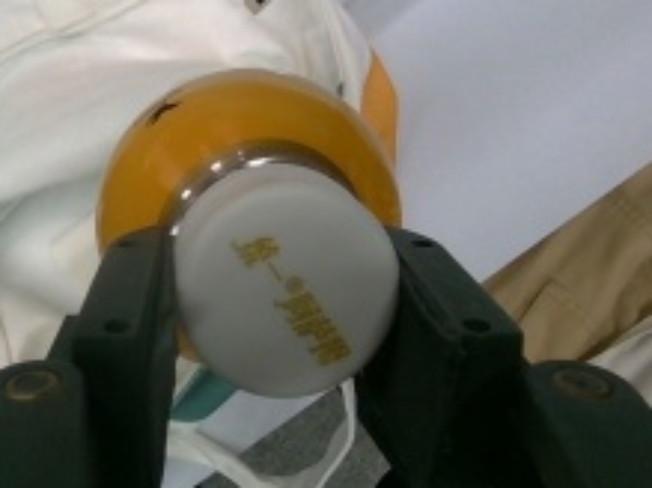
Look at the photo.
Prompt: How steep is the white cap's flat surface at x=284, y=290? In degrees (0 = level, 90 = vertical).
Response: 3°

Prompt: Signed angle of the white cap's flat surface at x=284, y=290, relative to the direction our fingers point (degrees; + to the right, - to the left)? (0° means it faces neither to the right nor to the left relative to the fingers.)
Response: -1

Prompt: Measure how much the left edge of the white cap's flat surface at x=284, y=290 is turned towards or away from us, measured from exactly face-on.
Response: Towards by 5°

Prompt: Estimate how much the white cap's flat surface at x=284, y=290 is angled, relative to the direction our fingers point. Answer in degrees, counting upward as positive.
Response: 5

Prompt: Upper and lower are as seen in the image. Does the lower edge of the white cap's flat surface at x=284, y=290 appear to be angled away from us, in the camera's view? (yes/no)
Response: Yes

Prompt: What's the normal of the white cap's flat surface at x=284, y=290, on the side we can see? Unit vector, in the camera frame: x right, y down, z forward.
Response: x=0.15, y=0.22, z=-0.96

